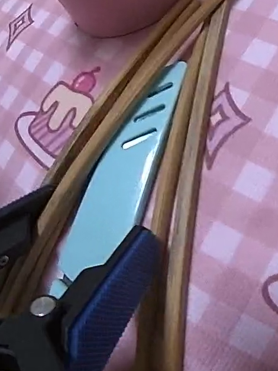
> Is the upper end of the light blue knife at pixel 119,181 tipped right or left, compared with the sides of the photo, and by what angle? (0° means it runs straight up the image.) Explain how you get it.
Ends: upper 186,64; lower 64,302
Result: 27° right
